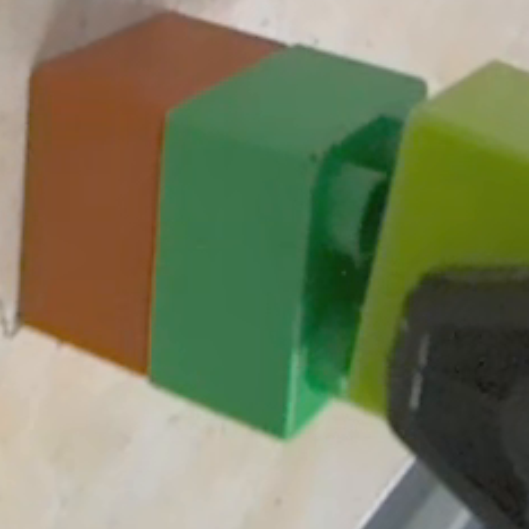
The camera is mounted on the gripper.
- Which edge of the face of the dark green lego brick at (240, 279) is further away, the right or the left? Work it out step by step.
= Normal (right, down, forward): (-0.48, 0.38, -0.79)
Result: The left edge.
